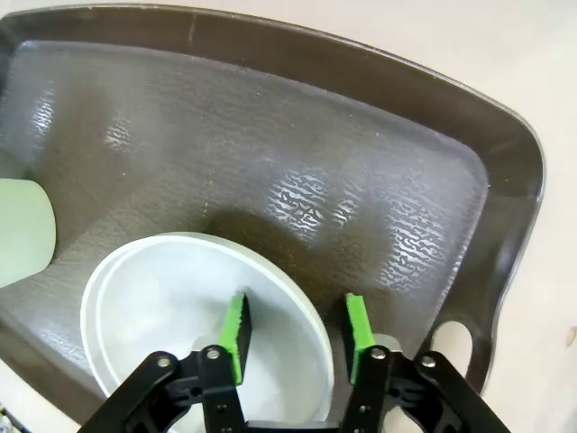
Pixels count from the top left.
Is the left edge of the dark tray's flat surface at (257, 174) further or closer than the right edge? further
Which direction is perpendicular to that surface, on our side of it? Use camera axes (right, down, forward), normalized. (-0.14, 0.13, -0.98)
